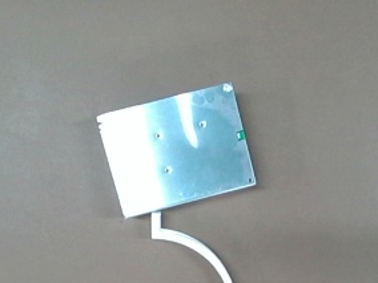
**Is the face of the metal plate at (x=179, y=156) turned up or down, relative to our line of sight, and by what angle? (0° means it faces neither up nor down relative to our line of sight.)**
3 degrees up

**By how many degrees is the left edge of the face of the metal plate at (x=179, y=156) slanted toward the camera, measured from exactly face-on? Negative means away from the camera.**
-1

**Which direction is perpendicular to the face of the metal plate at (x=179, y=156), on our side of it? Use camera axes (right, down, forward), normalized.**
(0.00, -0.09, -1.00)

